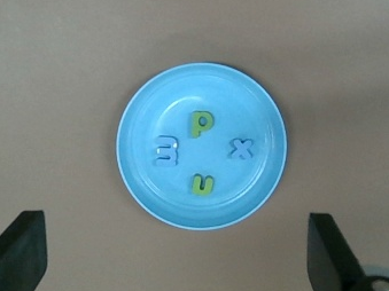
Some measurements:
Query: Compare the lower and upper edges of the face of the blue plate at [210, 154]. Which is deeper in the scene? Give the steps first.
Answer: Normal (right, down, forward): [0.01, 0.22, -0.98]
Result: Lower.
